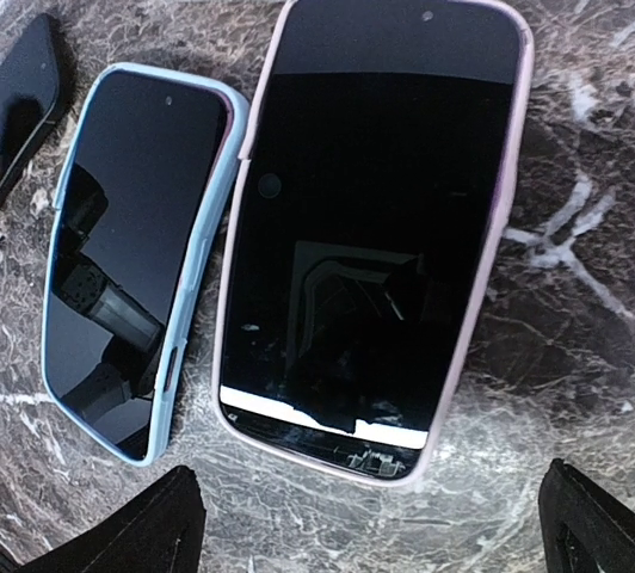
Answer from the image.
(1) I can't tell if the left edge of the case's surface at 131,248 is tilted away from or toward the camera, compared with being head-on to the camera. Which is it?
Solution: away
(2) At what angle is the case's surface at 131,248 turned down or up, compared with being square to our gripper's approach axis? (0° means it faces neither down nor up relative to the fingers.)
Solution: up by 17°
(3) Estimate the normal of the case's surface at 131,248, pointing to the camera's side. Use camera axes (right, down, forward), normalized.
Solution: (-0.32, 0.14, -0.94)
